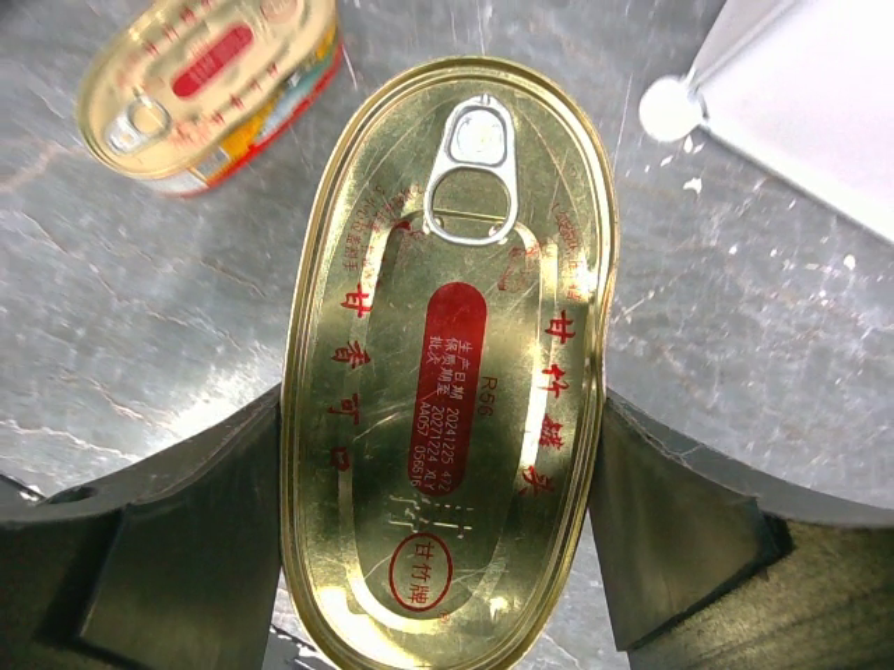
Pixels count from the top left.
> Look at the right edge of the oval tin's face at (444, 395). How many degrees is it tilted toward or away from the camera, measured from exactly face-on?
1 degree toward.
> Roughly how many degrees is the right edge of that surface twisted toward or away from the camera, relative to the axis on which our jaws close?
1 degree toward.
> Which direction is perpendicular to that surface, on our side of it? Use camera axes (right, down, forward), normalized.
(-0.01, 0.02, -1.00)
